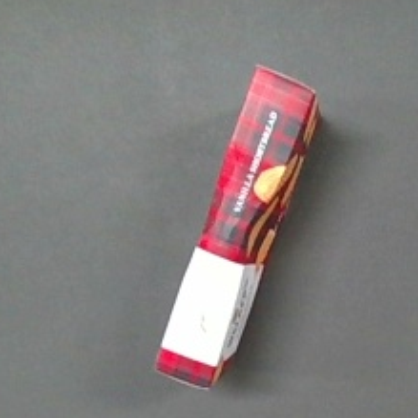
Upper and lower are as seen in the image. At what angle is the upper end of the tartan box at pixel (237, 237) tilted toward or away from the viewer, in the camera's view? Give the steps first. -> Ends: upper (293, 79); lower (186, 382)
Axis, lower to upper (right, down, forward): [0.35, -0.94, 0.00]
Result: toward by 1°
